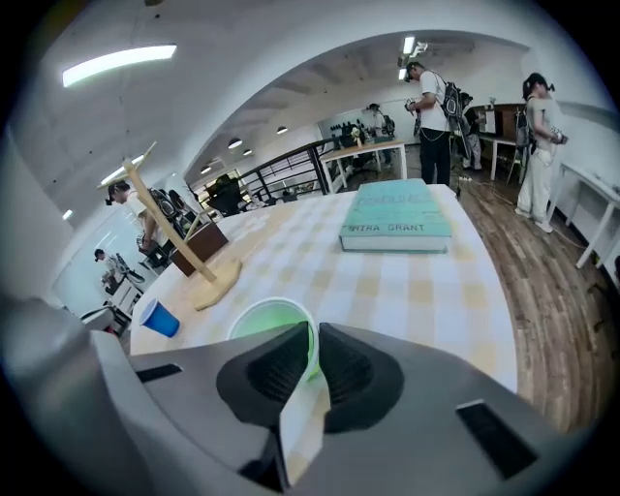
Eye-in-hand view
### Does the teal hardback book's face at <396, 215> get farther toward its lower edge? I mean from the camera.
no

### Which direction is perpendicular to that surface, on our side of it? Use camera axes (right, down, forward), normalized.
(-0.33, -0.74, -0.58)

